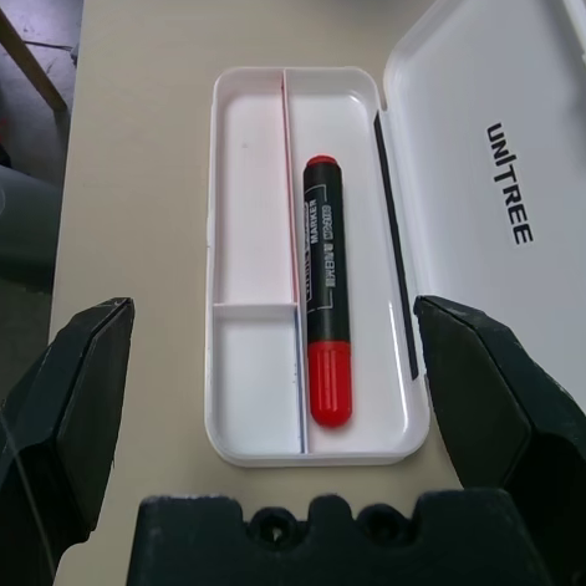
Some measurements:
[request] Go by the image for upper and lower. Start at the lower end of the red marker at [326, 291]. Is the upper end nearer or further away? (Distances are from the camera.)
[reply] further away
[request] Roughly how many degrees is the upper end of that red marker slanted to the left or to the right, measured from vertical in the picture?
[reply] to the left by 3 degrees
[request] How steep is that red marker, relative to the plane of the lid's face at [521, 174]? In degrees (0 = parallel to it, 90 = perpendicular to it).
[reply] 0 degrees
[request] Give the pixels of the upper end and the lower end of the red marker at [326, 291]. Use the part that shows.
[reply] [320, 155] and [332, 427]
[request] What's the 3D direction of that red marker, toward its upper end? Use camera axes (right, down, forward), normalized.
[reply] [-0.02, -0.94, 0.34]
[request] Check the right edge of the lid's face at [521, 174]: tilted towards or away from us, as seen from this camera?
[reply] towards us
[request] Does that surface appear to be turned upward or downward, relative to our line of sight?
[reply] upward
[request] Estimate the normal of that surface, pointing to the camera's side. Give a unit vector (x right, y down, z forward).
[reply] [-0.84, -0.17, -0.51]
